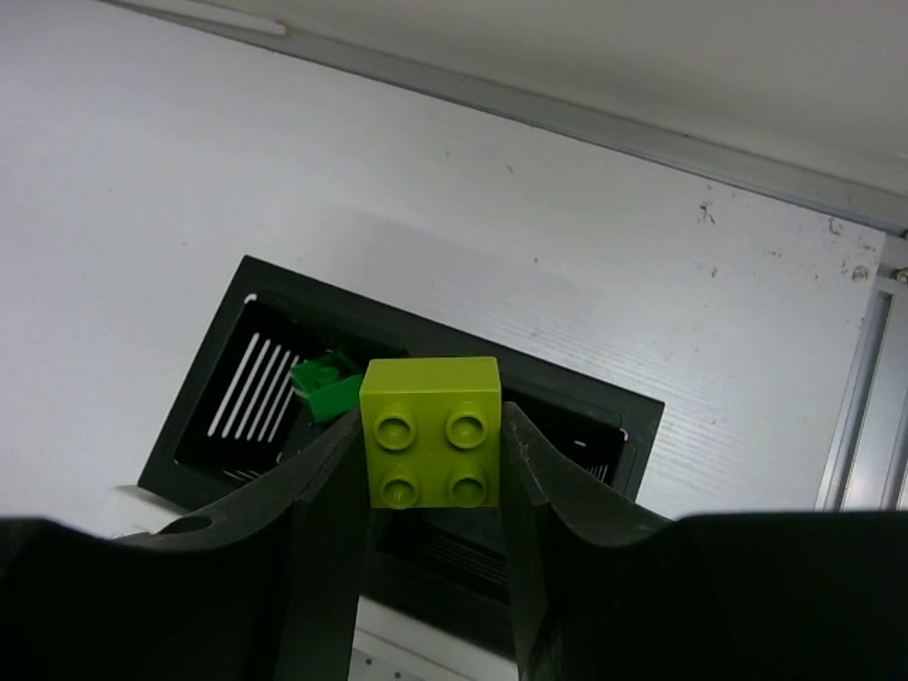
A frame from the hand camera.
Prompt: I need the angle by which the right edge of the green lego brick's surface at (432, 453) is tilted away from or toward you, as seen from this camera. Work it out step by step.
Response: Normal (right, down, forward): x=0.04, y=0.29, z=-0.96
Result: 0°

